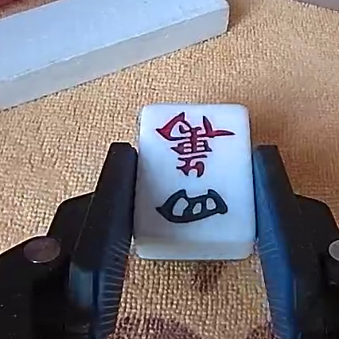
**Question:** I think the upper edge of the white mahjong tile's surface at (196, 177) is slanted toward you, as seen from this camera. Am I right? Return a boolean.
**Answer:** False

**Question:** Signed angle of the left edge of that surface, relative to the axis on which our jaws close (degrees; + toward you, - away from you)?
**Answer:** 1

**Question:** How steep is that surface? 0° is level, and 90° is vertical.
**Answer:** 2 degrees.

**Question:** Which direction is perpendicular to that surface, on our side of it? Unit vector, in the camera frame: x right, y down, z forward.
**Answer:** [-0.01, -0.46, -0.89]

